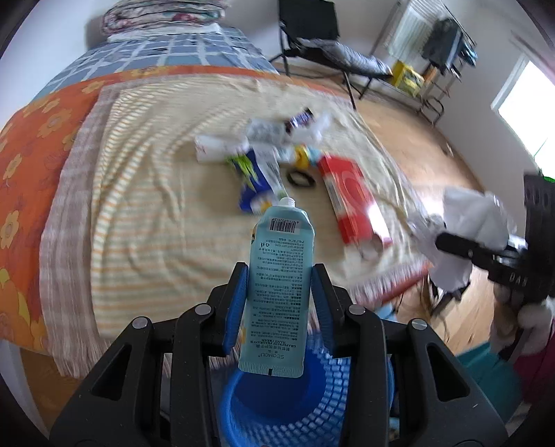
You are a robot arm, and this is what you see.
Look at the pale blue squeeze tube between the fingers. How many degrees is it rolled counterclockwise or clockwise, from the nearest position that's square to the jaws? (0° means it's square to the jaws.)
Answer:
6° CW
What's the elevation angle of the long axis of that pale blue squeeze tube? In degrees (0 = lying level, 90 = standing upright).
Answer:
12°
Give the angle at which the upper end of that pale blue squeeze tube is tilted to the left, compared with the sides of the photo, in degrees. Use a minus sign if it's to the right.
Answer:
-5
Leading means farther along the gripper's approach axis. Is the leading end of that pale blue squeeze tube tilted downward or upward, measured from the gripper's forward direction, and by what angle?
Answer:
53° up
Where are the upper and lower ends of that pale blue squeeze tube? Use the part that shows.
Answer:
(287, 197) and (272, 376)
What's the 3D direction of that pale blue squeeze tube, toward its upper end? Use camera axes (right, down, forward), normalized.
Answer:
[0.08, -0.94, 0.33]
